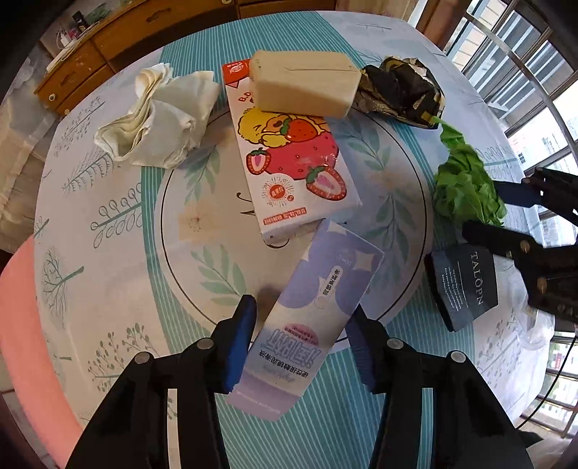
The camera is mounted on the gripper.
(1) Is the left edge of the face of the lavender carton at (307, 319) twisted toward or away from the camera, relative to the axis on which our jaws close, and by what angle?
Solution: 4° toward the camera
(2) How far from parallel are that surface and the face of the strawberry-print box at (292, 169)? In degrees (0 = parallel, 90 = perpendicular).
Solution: 3°
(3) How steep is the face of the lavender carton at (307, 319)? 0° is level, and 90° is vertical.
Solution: 4°
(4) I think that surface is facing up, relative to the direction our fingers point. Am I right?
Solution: yes
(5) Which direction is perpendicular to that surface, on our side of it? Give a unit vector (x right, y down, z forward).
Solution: x=0.04, y=-0.24, z=-0.97
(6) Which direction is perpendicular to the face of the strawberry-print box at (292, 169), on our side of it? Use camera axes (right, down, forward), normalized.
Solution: x=0.00, y=-0.20, z=-0.98
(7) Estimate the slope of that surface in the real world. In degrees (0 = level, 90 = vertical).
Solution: 1°
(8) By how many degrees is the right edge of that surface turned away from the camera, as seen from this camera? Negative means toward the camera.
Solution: 1
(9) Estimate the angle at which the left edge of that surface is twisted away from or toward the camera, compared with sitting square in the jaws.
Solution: 2° toward the camera
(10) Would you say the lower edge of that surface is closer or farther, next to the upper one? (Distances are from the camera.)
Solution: closer
